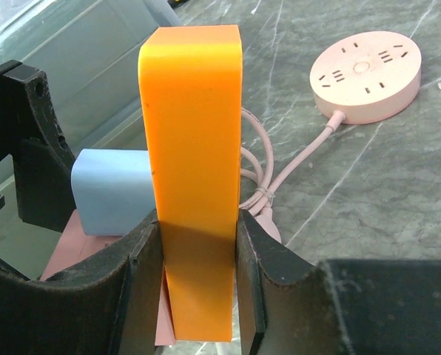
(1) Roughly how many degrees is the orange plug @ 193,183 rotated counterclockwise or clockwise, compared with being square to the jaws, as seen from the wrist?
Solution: Counterclockwise by 1 degree.
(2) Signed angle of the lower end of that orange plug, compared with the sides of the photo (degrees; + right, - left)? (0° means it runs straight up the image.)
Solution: 4
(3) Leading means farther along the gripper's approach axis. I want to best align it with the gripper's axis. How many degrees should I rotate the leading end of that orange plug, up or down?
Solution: Turn it down by 73 degrees.
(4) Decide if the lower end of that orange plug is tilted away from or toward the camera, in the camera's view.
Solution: Away from the camera.
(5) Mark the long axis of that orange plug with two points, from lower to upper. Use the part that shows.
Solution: 204,343 and 183,26
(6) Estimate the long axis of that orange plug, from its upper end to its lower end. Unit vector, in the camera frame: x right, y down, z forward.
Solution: (0.01, 0.84, 0.54)
